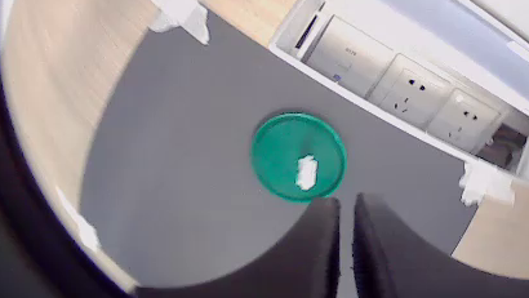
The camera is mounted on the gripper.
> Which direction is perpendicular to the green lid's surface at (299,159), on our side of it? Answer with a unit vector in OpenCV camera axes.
x=0.02, y=-0.03, z=-1.00
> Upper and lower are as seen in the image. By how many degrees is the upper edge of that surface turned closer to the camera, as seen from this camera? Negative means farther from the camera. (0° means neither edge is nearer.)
0
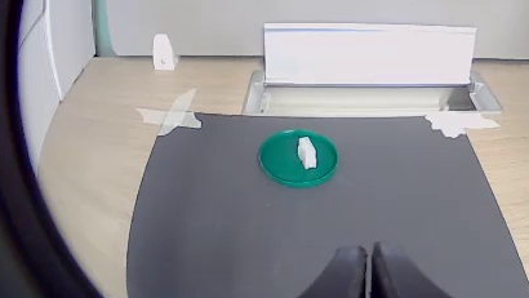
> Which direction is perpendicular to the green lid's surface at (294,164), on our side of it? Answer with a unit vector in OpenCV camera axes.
x=-0.08, y=-0.73, z=-0.68
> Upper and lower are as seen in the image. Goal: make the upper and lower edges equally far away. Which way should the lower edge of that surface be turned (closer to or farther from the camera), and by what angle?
turn it 45 deg farther from the camera
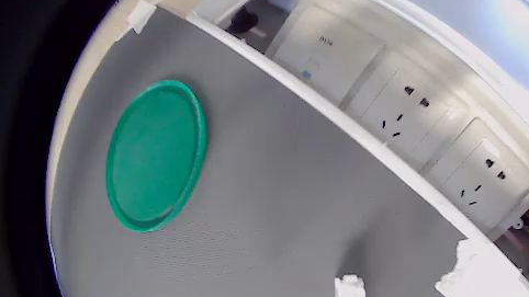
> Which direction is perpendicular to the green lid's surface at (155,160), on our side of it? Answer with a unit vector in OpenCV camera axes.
x=-0.20, y=-0.25, z=-0.95
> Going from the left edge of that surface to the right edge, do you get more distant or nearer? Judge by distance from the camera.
nearer
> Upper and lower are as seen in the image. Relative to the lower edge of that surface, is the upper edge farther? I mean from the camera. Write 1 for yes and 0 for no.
1
